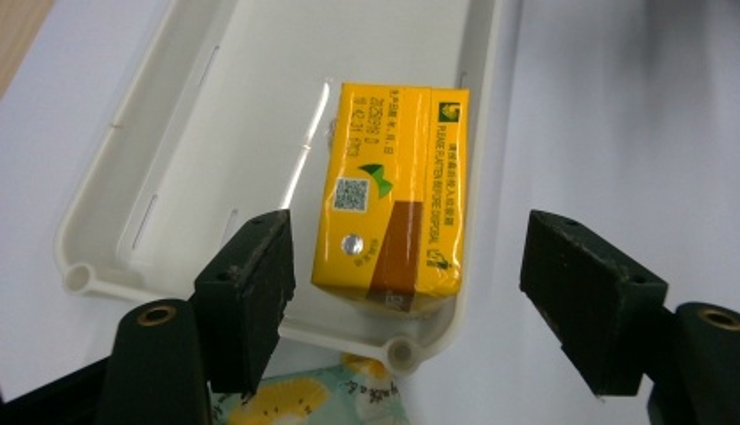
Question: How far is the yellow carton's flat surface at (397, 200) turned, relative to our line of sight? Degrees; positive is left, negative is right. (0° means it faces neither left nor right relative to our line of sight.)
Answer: 1

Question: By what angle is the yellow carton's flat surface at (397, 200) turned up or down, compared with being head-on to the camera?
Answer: 20° up.

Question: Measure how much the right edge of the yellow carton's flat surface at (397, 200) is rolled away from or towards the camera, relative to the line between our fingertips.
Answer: 4° towards.

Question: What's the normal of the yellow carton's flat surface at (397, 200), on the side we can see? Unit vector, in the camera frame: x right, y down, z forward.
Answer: [-0.08, -0.31, -0.95]

